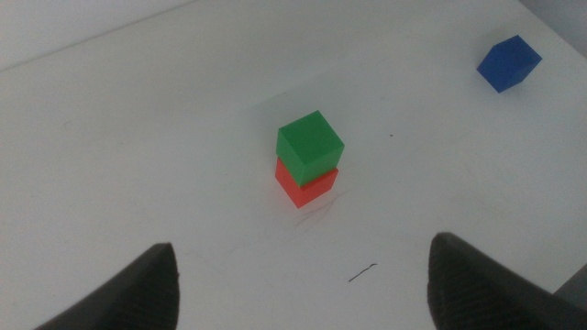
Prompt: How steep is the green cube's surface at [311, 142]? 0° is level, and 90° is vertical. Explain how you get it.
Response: Normal (right, down, forward): x=0.06, y=-0.41, z=-0.91
Up: x=0.05, y=-0.49, z=-0.87
Result: 5 degrees

